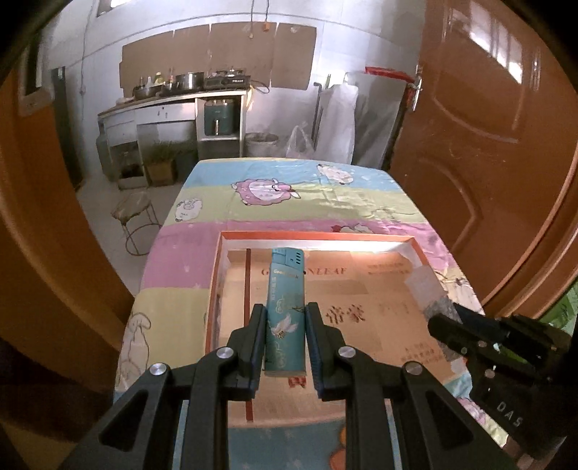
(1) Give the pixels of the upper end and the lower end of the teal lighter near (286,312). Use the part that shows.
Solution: (287,247) and (284,377)
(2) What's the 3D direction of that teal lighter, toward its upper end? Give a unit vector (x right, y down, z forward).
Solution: (0.01, -0.74, 0.67)
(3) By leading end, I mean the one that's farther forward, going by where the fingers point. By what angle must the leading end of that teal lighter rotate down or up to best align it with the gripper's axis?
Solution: turn it 37 deg down
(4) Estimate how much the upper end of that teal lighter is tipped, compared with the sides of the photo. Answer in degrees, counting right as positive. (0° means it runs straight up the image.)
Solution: 1
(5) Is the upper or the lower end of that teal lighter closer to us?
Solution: lower
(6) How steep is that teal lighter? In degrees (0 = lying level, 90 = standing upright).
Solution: 7 deg
